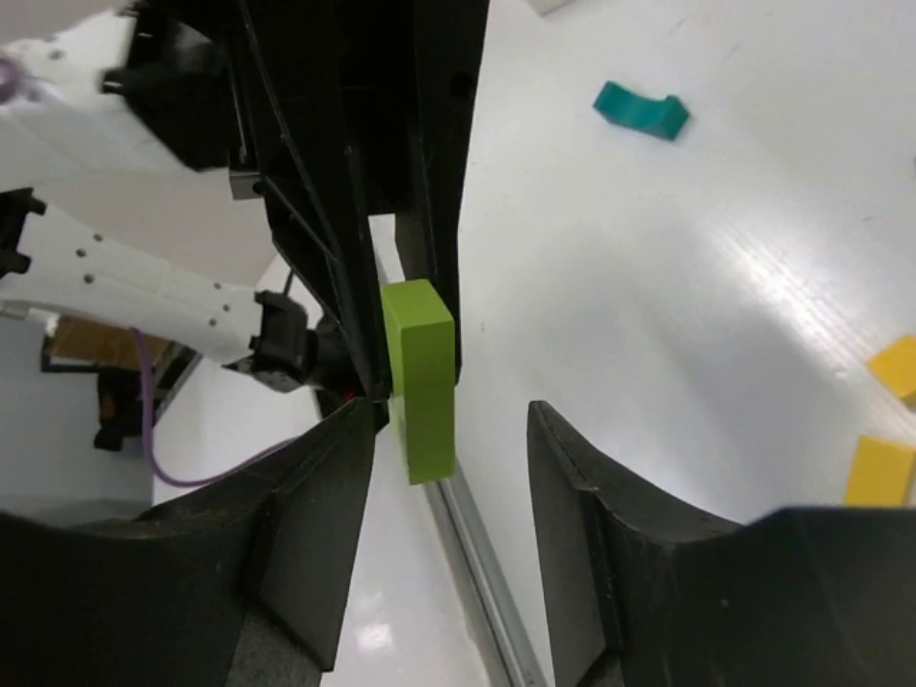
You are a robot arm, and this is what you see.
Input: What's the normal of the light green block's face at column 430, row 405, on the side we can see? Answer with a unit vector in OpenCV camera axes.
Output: x=0.21, y=0.52, z=-0.83
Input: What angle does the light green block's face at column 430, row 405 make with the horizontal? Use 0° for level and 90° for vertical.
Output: 73 degrees
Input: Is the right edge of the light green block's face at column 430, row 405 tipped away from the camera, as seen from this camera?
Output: yes
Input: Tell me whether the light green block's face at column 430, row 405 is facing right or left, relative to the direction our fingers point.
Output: right
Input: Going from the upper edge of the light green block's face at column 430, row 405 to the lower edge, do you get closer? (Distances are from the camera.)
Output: no
